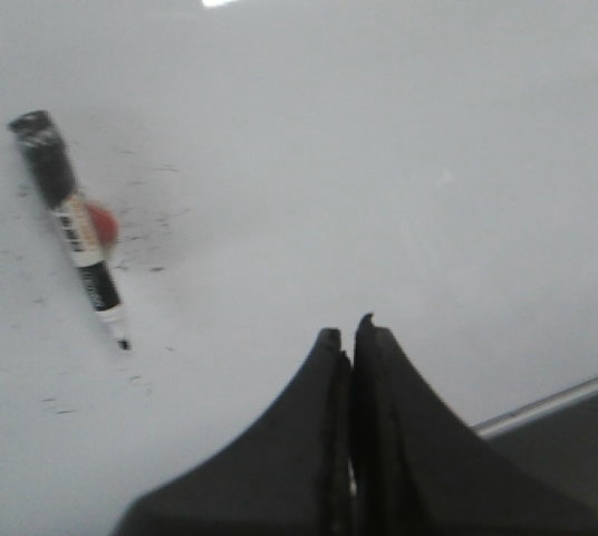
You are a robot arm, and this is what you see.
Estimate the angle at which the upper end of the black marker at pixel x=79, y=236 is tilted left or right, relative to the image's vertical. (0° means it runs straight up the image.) left by 23°
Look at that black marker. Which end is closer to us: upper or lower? upper
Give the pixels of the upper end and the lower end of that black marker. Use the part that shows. x=27, y=113 and x=126, y=350
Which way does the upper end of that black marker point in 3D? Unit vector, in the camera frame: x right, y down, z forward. (-0.21, -0.88, -0.42)
